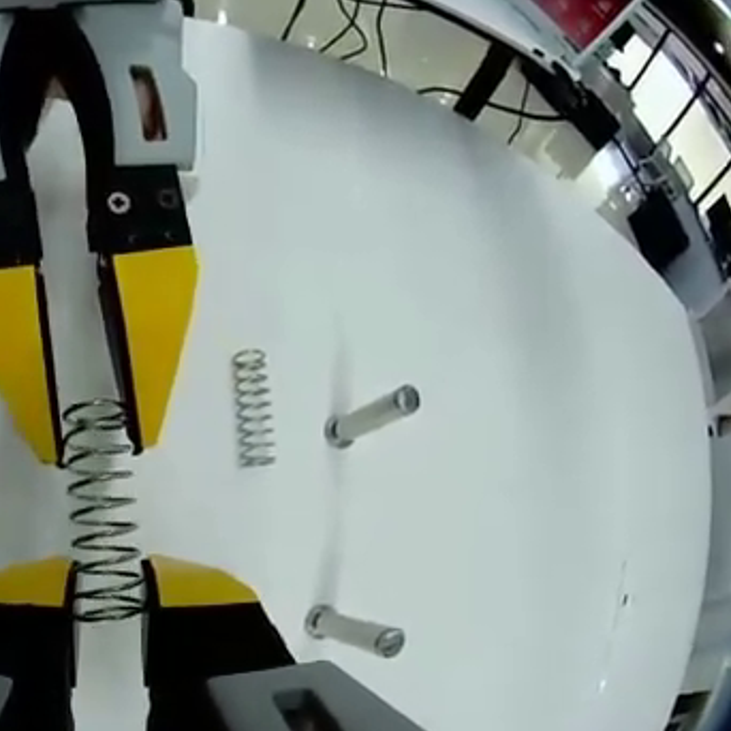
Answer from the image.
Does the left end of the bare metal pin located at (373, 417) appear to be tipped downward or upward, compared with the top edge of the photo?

down

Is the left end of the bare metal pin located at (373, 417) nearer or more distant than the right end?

more distant

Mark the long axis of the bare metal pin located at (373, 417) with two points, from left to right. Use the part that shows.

(326, 437) and (419, 394)

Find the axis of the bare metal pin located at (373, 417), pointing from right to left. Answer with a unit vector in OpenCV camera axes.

[-0.53, 0.33, 0.78]

